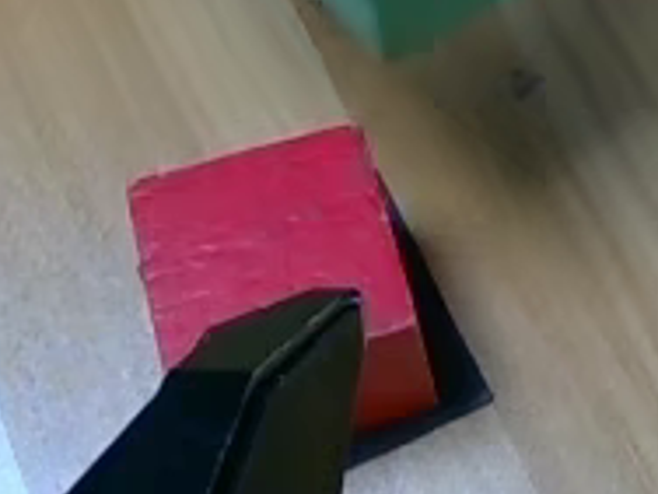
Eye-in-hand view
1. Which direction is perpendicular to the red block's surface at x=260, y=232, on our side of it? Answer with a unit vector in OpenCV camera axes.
x=-0.18, y=-0.43, z=-0.88
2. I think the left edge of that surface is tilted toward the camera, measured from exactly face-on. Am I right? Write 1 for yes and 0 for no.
0
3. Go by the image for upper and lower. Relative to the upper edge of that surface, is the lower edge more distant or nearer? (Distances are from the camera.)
Nearer.
